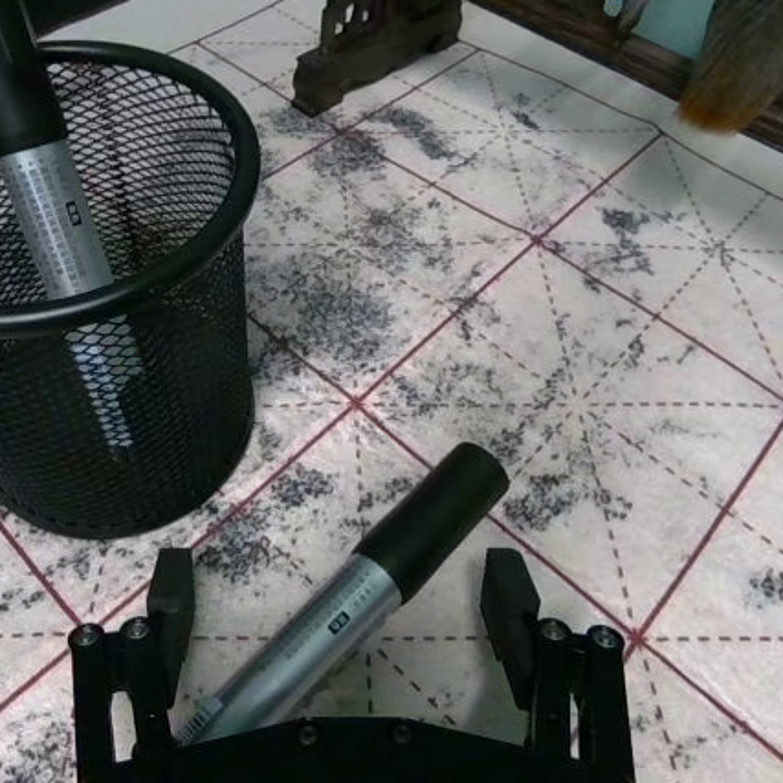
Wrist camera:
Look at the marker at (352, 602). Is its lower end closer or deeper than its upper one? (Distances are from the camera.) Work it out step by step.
Ends: lower (195, 761); upper (493, 458)
Axis, upper to lower (right, down, forward): (-0.67, 0.59, -0.46)
Result: Closer

